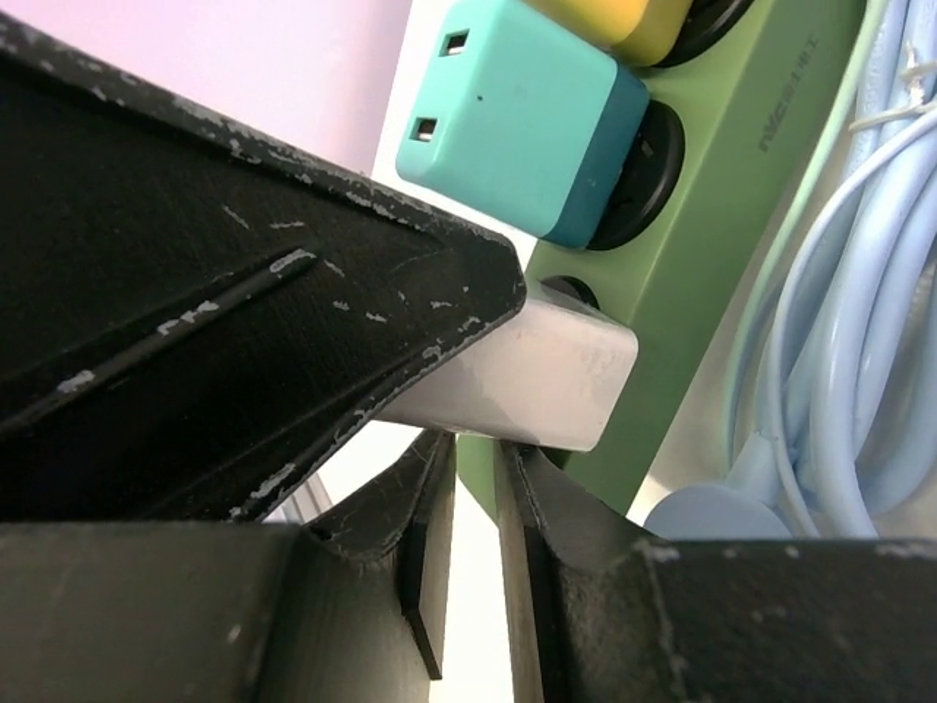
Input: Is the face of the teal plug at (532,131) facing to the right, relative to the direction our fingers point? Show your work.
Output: Normal (right, down, forward): (0.36, 0.33, -0.87)
Fingers: (0.01, -0.76, 0.65)
Result: yes
